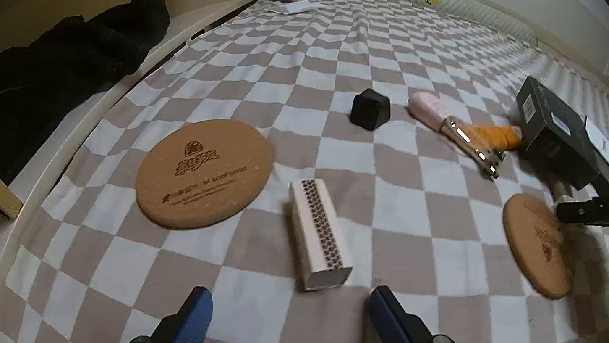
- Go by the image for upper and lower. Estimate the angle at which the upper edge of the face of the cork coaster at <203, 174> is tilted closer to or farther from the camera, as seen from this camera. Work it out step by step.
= Normal (right, down, forward): (0.05, -0.68, -0.73)
Result: 44° farther from the camera
